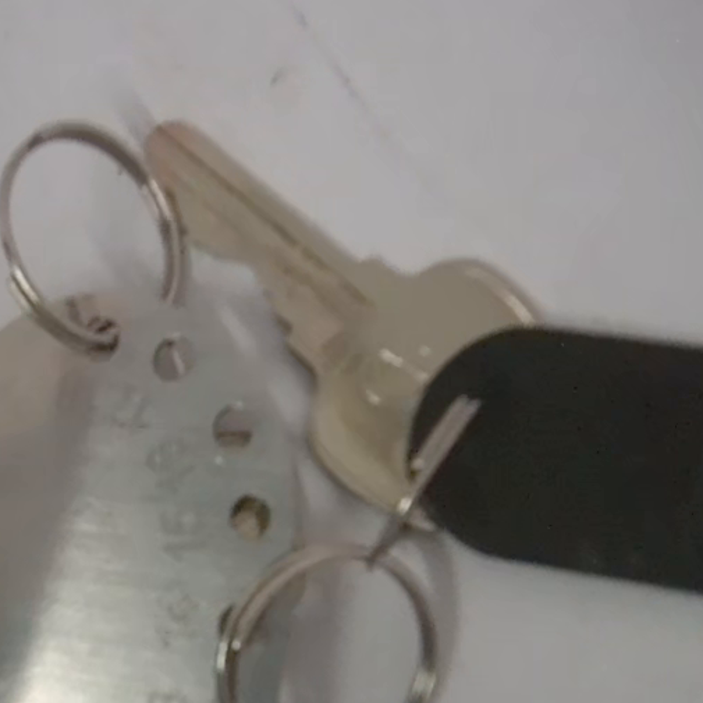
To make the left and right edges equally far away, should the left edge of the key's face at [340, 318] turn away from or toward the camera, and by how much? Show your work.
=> Normal (right, down, forward): x=0.00, y=-0.29, z=-0.96
Result: turn it 1° toward the camera
